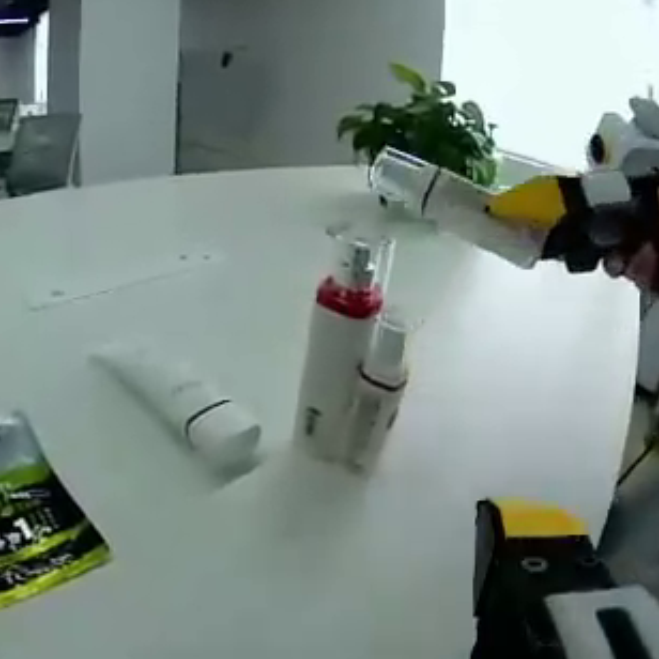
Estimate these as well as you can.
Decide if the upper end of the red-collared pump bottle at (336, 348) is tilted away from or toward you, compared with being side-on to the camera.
toward me
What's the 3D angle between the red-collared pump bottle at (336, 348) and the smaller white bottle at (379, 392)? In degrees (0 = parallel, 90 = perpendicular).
4 deg
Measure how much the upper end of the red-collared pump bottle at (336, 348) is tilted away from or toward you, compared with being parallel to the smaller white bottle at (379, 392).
2 deg away from me
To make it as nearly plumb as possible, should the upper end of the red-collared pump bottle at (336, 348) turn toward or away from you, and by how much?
turn it 4 deg toward me
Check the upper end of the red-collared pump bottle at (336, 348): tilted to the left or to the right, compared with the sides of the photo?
to the right
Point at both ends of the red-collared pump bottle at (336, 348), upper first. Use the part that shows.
(358, 239) and (309, 455)
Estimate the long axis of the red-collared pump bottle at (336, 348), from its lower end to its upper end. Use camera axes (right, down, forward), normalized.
(0.19, -0.89, -0.42)
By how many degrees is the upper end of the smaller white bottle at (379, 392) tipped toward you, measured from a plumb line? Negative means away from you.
-1
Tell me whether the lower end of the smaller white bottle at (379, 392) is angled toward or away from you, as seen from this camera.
away from me
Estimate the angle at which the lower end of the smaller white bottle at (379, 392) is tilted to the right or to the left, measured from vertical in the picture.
14 deg to the left
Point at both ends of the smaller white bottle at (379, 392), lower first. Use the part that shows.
(357, 469) and (396, 313)
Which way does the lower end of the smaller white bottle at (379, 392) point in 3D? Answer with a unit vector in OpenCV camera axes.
(-0.13, 0.89, 0.45)
